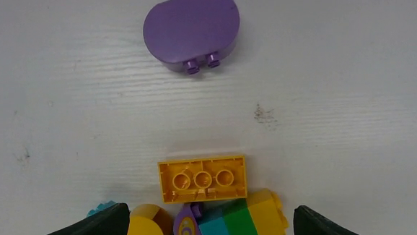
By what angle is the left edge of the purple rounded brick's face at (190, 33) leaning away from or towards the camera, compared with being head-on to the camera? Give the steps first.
Normal (right, down, forward): (-0.05, 0.02, -1.00)
Result: 6° away
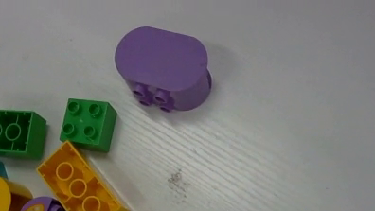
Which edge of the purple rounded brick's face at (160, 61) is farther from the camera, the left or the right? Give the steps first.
Normal (right, down, forward): (-0.16, -0.37, -0.92)
Result: left
